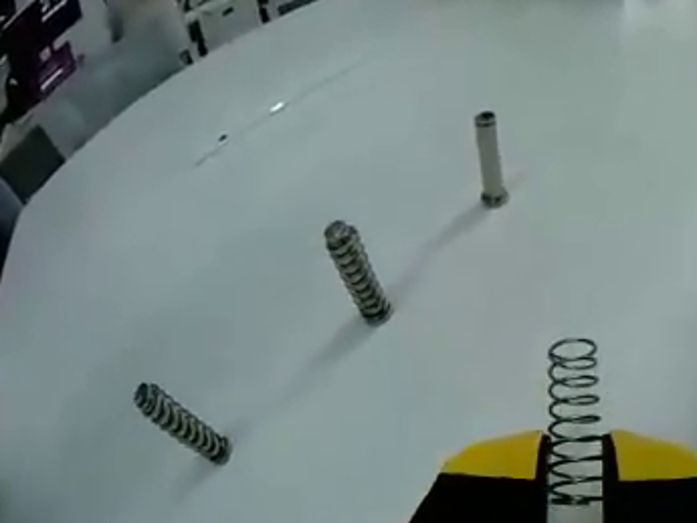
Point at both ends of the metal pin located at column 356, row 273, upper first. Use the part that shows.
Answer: column 333, row 222 and column 381, row 322
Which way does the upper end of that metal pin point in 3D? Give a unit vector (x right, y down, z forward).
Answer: (-0.34, -0.68, -0.65)
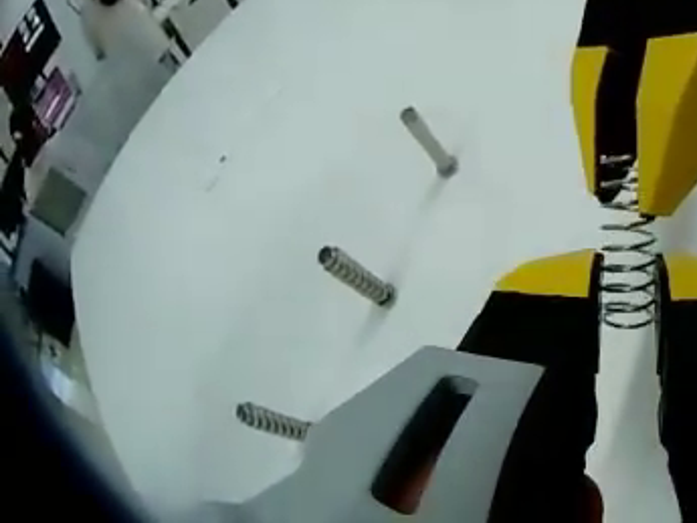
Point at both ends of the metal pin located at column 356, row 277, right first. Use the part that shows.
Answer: column 393, row 301 and column 320, row 250
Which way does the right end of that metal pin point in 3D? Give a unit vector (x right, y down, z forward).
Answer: (0.62, 0.42, 0.66)
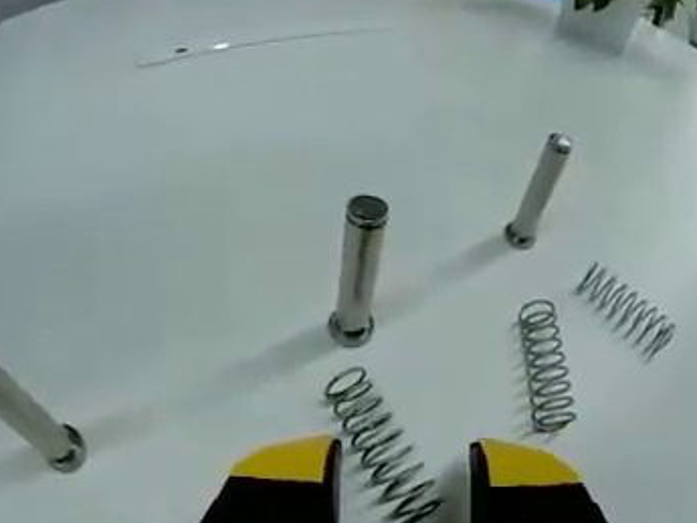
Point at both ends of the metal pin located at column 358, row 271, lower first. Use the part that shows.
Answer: column 348, row 346 and column 370, row 196
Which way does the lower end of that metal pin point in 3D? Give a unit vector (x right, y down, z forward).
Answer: (-0.08, 0.66, 0.74)
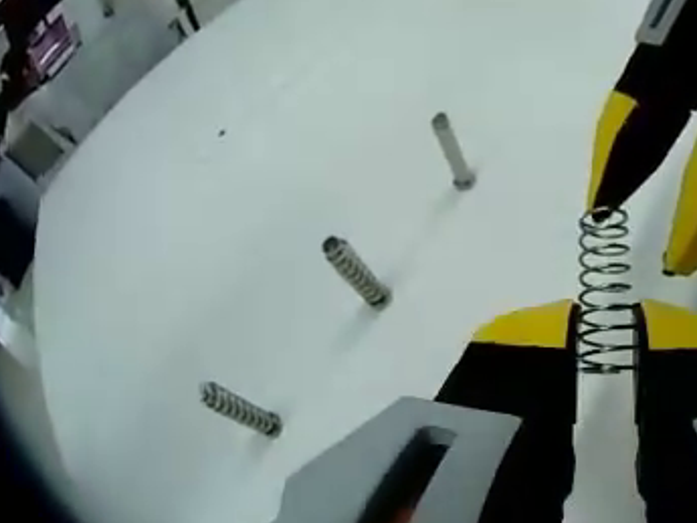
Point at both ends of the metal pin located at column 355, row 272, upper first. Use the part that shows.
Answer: column 326, row 238 and column 385, row 305
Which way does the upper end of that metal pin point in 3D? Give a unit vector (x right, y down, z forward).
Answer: (-0.48, -0.54, -0.70)
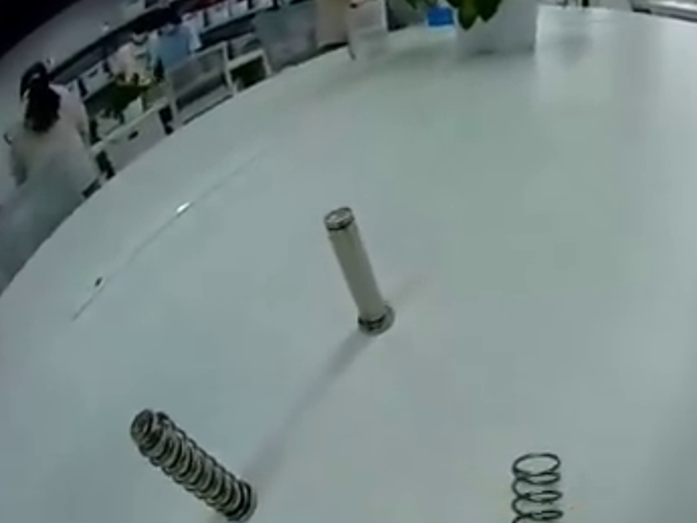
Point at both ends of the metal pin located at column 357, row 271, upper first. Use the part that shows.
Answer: column 335, row 210 and column 381, row 331
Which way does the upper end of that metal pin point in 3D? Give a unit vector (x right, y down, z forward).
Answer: (-0.32, -0.77, -0.56)
